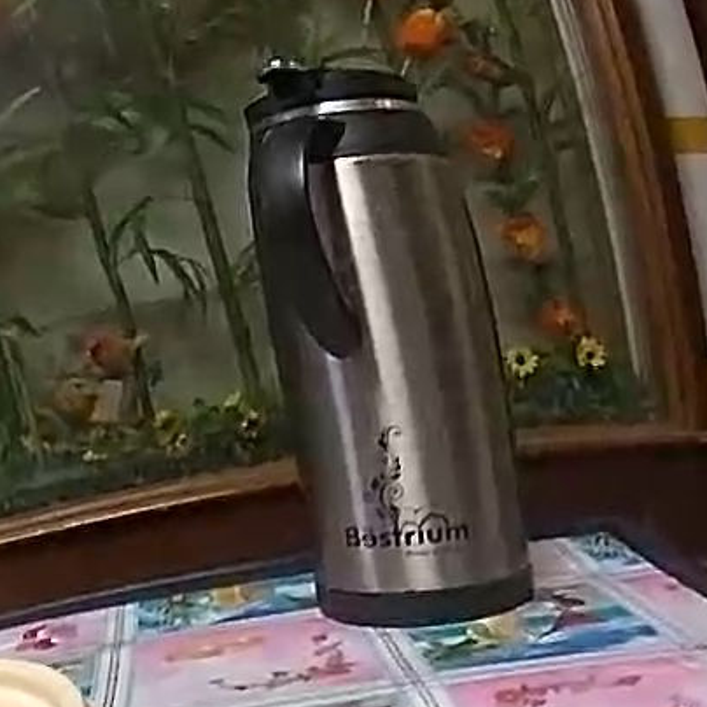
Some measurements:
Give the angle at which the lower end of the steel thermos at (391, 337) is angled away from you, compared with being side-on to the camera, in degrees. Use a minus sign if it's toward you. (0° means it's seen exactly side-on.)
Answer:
8
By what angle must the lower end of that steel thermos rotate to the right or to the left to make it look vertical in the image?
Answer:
turn it left by 9 degrees
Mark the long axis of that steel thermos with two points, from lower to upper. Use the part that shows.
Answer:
(425, 629) and (337, 53)
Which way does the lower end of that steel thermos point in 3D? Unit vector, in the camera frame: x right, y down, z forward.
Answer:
[0.12, 0.98, 0.13]
